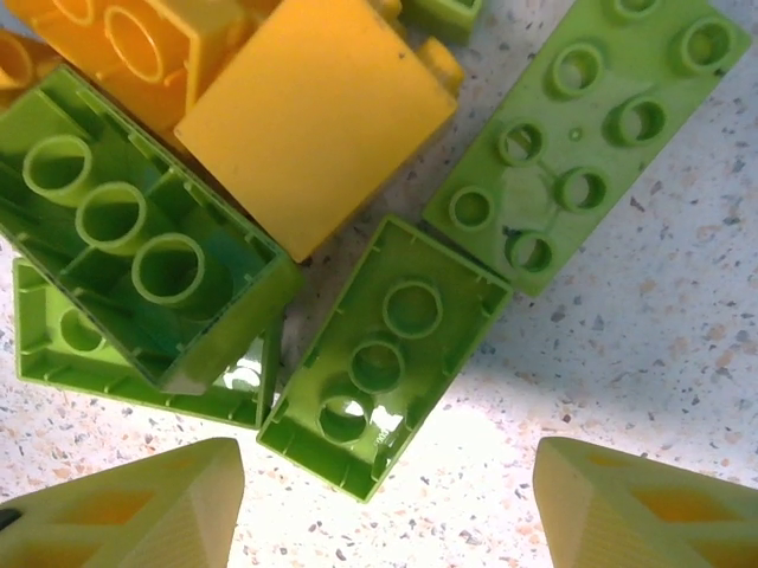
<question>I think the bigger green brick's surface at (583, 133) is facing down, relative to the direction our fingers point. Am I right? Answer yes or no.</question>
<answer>No</answer>
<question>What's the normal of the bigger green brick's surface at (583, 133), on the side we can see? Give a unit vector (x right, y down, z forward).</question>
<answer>x=-0.10, y=0.22, z=-0.97</answer>
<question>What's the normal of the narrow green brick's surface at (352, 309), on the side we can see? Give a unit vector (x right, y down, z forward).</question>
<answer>x=-0.11, y=0.23, z=-0.97</answer>
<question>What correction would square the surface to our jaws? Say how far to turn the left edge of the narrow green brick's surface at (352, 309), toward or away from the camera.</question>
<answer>Turn it 5° toward the camera</answer>
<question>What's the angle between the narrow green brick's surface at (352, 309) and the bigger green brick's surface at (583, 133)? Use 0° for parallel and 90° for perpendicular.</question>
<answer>0°</answer>
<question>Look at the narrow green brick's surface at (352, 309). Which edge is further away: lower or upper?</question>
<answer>The lower edge</answer>
